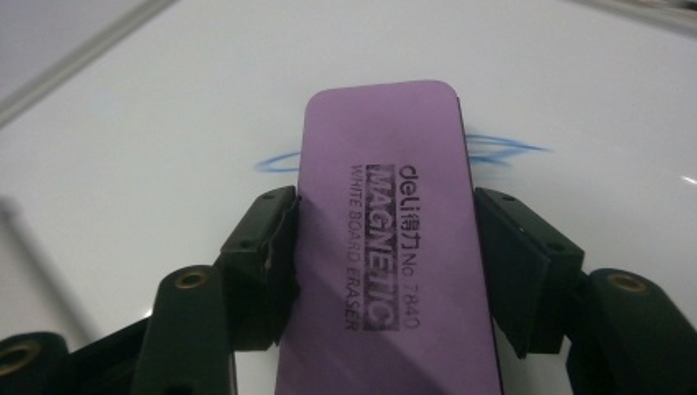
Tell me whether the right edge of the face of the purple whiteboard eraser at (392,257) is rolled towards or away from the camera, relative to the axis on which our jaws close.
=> towards the camera
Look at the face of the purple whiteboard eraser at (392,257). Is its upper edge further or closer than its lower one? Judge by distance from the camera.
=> further
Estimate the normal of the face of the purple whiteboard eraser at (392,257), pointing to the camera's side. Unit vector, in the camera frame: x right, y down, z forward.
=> (-0.15, -0.42, -0.90)
